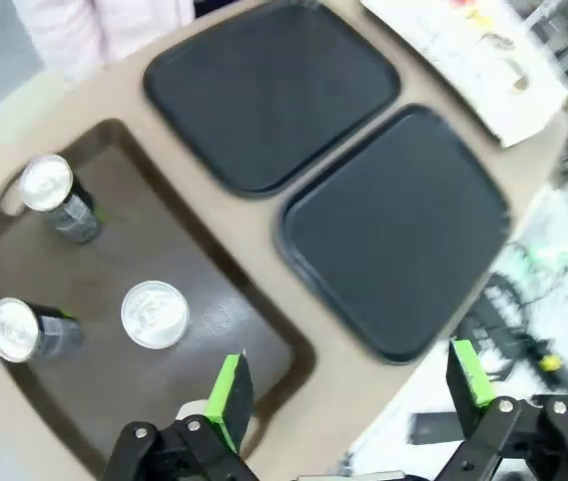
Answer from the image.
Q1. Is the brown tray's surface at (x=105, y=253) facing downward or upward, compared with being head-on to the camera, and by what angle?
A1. up by 12°

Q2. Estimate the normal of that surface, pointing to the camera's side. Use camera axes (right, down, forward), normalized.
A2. [0.20, -0.24, -0.95]

